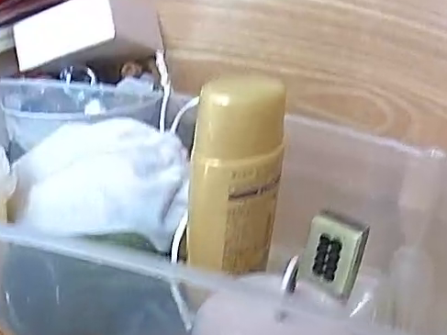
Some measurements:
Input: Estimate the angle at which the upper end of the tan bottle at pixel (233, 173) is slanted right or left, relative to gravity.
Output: 4° left.
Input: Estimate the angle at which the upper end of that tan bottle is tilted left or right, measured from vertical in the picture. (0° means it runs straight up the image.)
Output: 3° right.
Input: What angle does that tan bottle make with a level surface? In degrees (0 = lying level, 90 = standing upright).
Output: 86°.
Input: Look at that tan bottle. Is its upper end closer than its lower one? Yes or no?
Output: Yes.
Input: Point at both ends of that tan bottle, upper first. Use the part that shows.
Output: (237, 73) and (228, 273)
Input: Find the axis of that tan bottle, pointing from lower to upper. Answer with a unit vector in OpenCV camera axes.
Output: (0.04, -0.93, -0.36)
